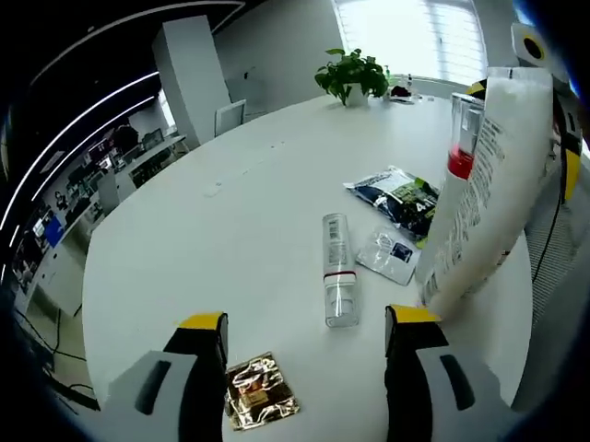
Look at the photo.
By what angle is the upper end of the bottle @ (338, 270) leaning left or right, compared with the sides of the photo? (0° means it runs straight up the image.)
Left by 4 degrees.
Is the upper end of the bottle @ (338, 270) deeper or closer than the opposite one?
Deeper.
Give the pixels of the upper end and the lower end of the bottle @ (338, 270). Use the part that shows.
(333, 213) and (341, 326)
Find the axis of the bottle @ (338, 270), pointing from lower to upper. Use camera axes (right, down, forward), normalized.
(0.06, -0.73, 0.69)
